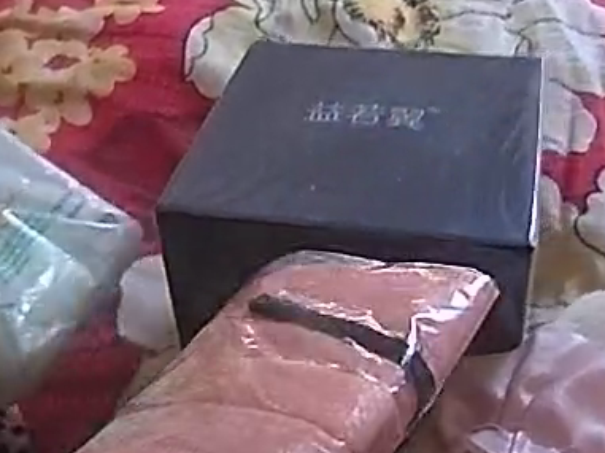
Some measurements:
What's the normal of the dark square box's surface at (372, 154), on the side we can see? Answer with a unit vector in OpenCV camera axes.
(-0.07, -0.78, -0.62)
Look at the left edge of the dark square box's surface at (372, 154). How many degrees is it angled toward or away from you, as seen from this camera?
away by 3 degrees
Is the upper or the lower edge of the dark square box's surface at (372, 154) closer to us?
lower
